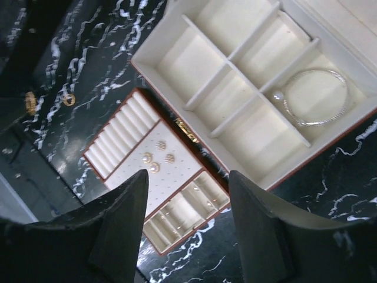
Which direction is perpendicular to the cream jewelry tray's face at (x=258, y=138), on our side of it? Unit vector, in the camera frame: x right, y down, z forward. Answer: [-0.35, 0.12, -0.93]
